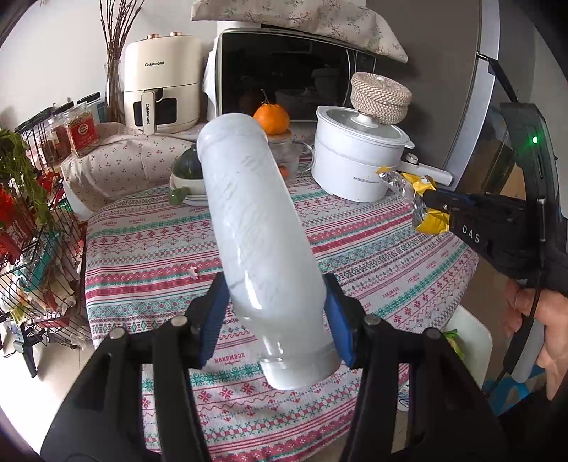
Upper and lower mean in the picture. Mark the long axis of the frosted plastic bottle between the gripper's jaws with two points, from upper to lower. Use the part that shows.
222,115 and 310,384
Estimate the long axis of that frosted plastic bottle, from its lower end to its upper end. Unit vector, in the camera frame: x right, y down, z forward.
x=-0.33, y=-0.90, z=0.28
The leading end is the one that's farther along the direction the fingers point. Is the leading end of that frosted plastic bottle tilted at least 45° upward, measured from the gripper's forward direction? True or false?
True.
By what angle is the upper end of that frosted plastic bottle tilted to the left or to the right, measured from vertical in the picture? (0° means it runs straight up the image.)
18° to the left.
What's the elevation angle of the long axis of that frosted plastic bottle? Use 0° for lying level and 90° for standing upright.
23°.
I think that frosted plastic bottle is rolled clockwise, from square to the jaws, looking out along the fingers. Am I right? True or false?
False.
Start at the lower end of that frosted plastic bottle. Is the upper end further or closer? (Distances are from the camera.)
Further.
